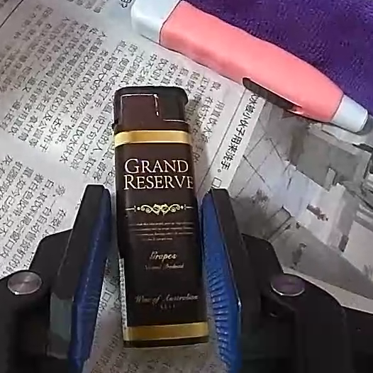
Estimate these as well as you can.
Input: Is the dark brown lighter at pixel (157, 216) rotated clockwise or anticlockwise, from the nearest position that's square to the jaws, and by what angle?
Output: anticlockwise by 2 degrees
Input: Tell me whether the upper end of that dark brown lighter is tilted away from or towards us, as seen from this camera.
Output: away
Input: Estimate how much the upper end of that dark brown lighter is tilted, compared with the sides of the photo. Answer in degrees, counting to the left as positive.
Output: 2
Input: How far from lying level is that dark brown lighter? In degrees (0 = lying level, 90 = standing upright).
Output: 3 degrees
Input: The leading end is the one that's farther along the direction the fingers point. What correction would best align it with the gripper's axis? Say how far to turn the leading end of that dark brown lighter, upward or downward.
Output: turn it down by 47 degrees
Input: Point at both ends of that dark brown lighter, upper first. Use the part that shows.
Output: (153, 85) and (160, 346)
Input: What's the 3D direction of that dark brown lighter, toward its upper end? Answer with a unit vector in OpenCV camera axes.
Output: x=-0.05, y=-0.96, z=0.26
